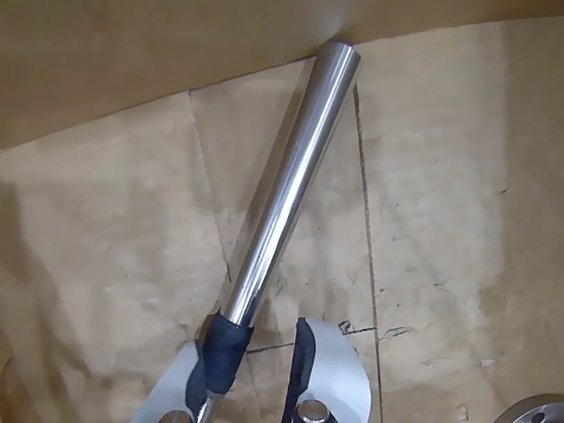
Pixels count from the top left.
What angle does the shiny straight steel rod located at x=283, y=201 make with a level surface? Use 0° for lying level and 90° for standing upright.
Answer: 3 degrees
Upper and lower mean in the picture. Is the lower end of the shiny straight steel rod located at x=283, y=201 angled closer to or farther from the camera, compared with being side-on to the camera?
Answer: Closer
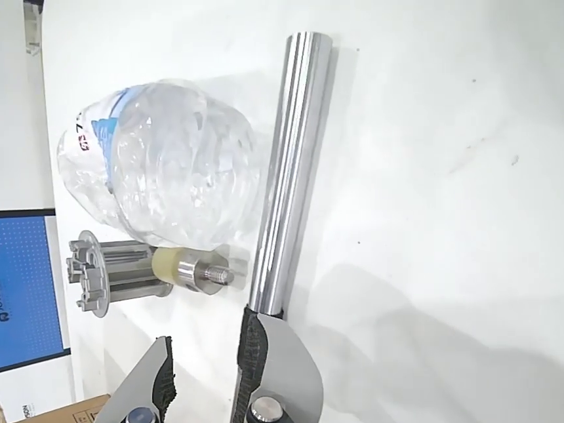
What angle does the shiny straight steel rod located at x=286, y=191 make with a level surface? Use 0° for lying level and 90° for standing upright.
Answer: 2 degrees
